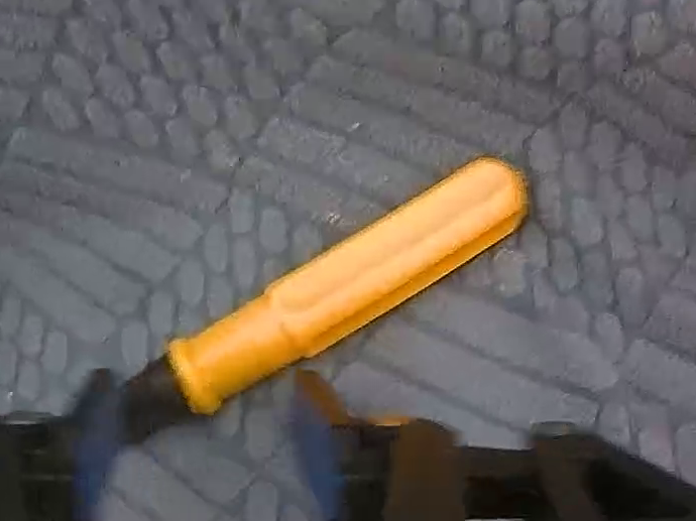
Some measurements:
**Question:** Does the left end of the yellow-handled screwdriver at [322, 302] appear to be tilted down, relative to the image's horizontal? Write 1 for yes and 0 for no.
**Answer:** 1

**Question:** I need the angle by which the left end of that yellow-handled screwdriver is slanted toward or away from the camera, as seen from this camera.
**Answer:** Toward the camera by 1 deg

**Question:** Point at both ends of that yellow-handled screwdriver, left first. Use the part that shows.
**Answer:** [120, 423] and [519, 172]

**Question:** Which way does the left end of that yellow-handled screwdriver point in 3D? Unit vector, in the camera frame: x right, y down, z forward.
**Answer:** [-0.84, 0.53, -0.07]

